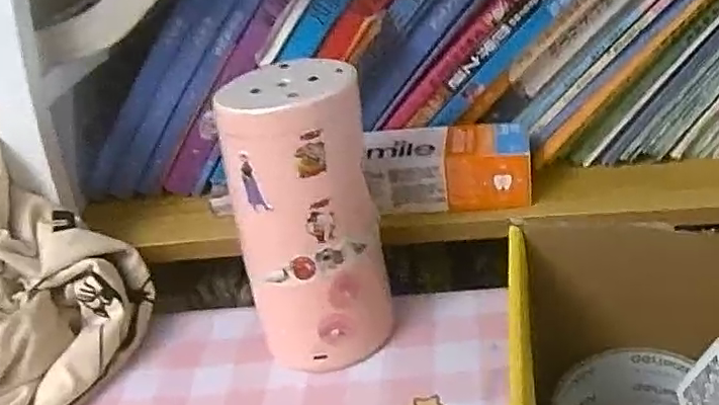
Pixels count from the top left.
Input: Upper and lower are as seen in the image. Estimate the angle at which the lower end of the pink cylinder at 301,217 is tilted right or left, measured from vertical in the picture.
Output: 13° right
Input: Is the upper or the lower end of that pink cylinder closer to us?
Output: the upper end
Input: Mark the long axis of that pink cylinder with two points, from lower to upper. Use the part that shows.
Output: 341,368 and 272,64
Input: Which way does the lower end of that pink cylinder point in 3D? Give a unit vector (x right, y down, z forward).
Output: x=0.18, y=0.89, z=0.43
